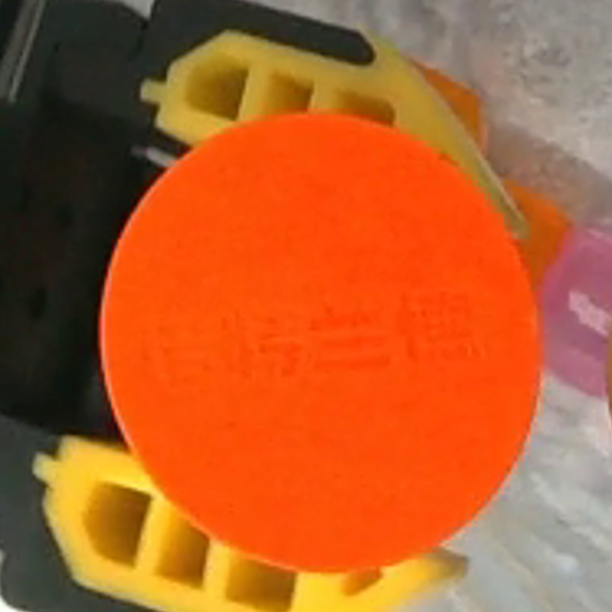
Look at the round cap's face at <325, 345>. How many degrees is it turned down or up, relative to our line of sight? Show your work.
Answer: Normal (right, down, forward): x=0.05, y=-0.02, z=-1.00
Result: 0°
